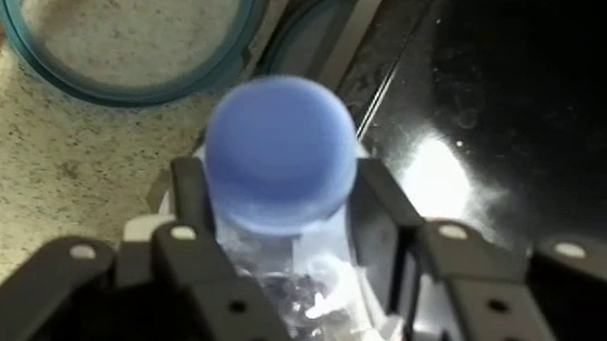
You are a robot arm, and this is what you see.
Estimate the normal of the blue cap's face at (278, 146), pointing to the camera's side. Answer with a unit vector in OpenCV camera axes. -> (0.10, -0.36, -0.93)
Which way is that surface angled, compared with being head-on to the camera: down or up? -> up
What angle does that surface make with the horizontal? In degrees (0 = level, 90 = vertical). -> 28°
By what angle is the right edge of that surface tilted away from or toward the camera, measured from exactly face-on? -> away by 4°
